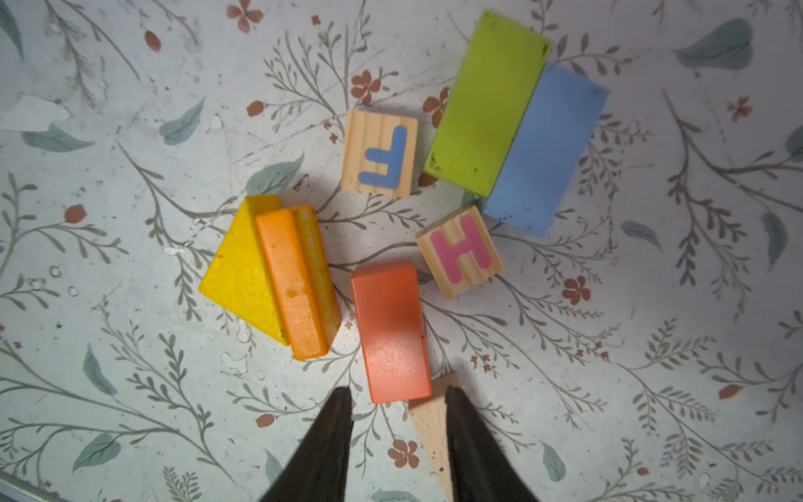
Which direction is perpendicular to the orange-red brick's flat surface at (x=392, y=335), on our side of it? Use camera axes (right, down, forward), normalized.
x=0.00, y=0.19, z=-0.98
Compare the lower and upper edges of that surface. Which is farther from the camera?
lower
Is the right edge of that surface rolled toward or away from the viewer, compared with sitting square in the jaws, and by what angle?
1 degree toward
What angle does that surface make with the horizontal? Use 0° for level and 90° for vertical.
1 degree
